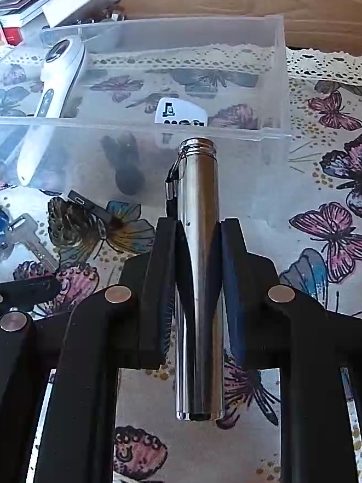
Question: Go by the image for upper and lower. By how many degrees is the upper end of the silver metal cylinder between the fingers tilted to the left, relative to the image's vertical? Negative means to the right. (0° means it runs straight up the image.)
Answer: 1

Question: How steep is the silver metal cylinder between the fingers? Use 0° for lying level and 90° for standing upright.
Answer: 13°

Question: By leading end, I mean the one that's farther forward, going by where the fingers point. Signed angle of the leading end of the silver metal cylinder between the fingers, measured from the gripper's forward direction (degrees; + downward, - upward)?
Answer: -40

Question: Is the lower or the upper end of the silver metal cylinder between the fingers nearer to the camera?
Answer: lower

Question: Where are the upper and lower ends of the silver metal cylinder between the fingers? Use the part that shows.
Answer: column 195, row 138 and column 200, row 420

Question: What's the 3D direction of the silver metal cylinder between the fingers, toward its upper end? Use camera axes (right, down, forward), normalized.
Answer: [0.00, -0.94, 0.33]

